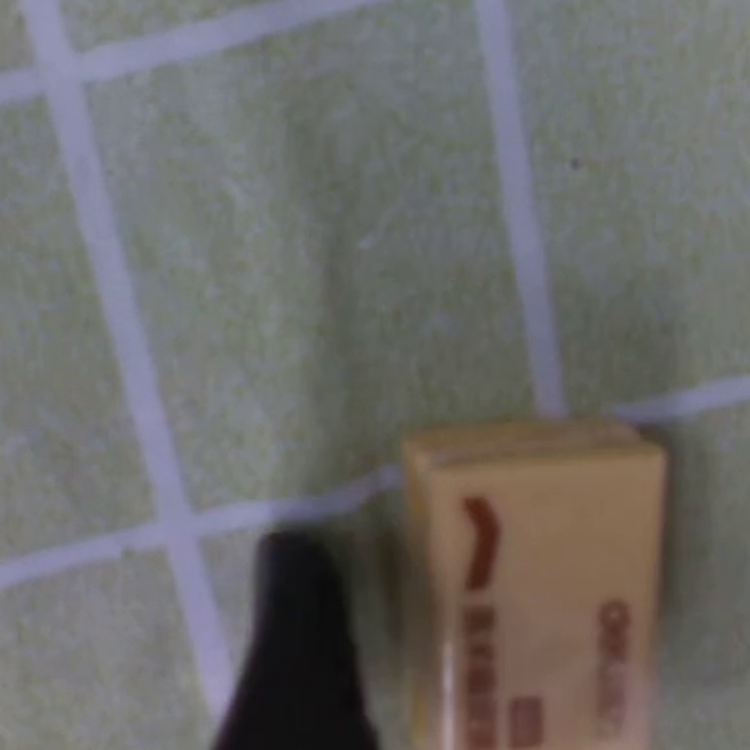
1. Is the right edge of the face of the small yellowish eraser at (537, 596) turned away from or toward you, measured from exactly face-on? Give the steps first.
Normal (right, down, forward): x=0.22, y=0.28, z=-0.93
Result: away
